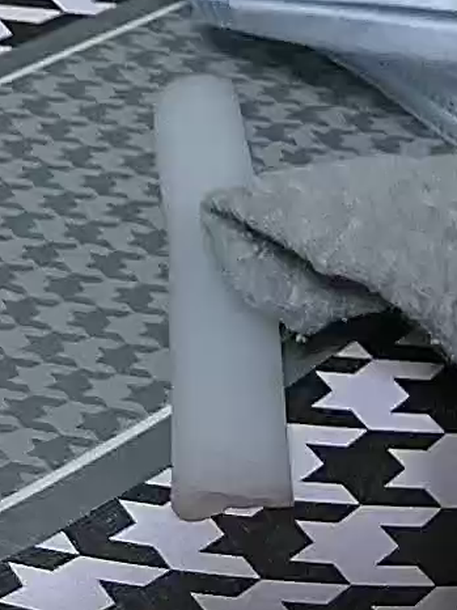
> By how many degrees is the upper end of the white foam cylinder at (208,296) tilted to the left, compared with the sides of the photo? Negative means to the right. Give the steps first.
Ends: upper (179,76); lower (236,515)
Result: 7
